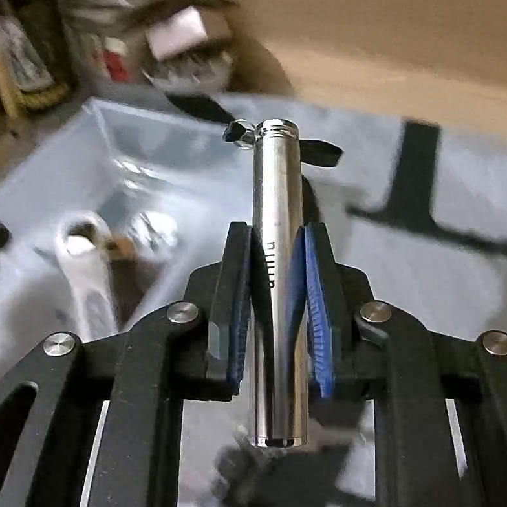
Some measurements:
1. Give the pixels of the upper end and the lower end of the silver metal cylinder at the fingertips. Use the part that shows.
(276, 119) and (280, 447)
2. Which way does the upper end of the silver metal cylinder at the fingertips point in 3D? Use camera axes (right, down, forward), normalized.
(0.01, -0.96, 0.29)
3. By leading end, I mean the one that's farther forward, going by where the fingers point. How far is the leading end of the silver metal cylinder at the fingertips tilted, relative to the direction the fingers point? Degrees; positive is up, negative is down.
42
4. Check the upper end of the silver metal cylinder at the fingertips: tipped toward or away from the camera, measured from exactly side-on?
Away
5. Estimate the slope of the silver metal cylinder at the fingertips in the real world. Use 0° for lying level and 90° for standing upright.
19 deg
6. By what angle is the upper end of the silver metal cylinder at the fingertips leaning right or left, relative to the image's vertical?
Left by 1 deg
